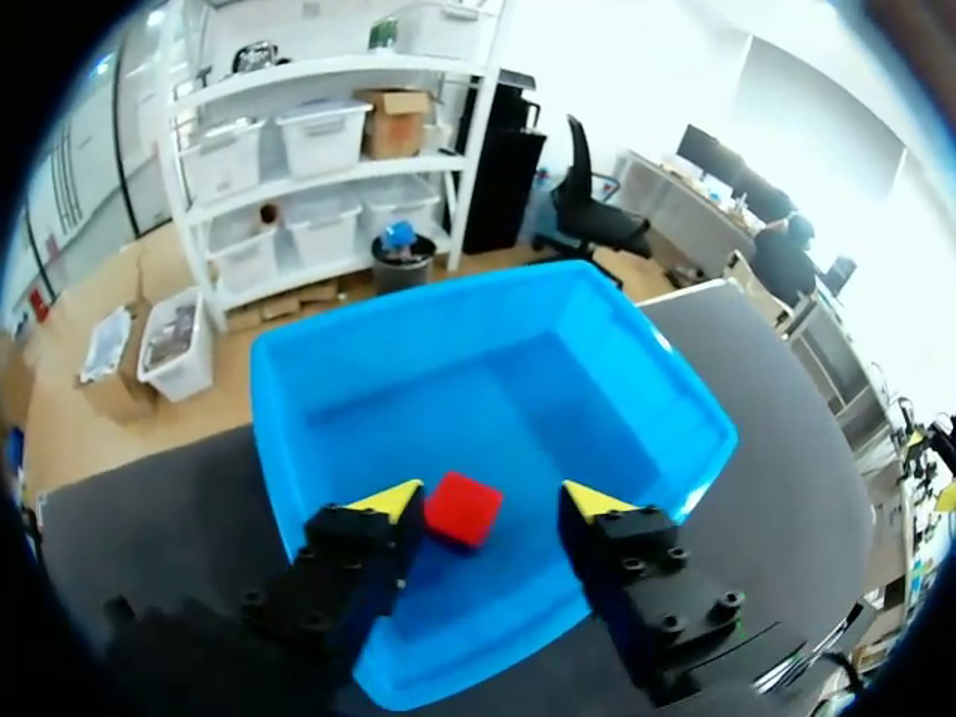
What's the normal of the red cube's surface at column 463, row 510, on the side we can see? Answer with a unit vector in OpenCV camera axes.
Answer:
[0.19, -0.61, -0.77]
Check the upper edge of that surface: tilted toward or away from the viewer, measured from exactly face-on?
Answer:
Away.
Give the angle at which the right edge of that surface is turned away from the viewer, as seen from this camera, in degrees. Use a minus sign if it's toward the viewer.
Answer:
8
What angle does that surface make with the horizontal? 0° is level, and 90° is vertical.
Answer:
0°.
